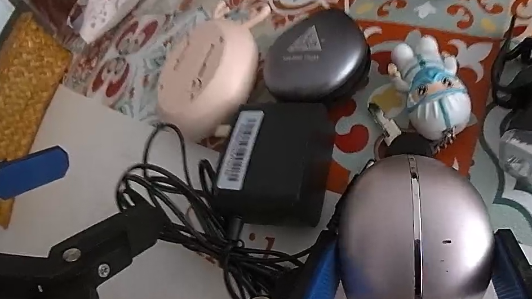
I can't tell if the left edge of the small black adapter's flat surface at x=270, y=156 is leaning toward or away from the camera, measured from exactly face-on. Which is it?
Away.
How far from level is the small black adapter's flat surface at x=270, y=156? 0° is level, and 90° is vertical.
9°.
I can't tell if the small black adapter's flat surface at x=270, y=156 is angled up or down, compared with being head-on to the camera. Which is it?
Up.
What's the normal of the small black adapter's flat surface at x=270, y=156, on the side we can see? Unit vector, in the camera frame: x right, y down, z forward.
[-0.38, -0.50, -0.78]
